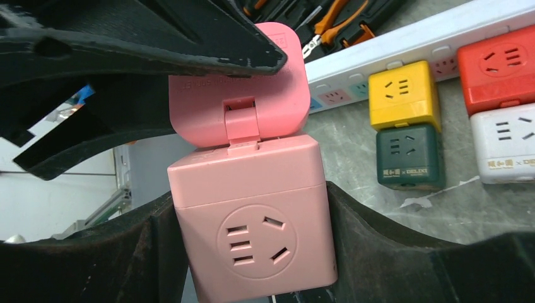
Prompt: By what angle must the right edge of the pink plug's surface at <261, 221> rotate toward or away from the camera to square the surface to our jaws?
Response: Turn it toward the camera by 1 degree

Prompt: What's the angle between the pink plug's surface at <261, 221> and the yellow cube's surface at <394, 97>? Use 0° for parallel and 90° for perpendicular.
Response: 45 degrees

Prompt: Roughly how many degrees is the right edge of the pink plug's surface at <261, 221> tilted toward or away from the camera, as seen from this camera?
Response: Toward the camera by 2 degrees

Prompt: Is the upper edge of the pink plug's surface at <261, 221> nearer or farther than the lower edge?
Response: Nearer

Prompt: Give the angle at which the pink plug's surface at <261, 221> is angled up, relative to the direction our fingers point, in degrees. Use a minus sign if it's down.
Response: 42

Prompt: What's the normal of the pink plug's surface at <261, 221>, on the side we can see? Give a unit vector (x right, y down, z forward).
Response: x=-0.01, y=0.13, z=-0.99

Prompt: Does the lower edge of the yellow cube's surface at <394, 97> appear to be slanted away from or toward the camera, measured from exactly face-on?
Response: Toward the camera

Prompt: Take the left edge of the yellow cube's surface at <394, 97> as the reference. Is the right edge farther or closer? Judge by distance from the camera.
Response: Closer

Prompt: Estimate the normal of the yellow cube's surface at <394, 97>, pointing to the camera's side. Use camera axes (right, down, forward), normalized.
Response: x=-0.63, y=-0.24, z=-0.74

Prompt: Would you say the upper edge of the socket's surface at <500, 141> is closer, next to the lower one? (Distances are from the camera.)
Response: No

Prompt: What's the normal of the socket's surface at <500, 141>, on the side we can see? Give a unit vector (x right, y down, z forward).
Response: x=-0.64, y=-0.20, z=-0.74

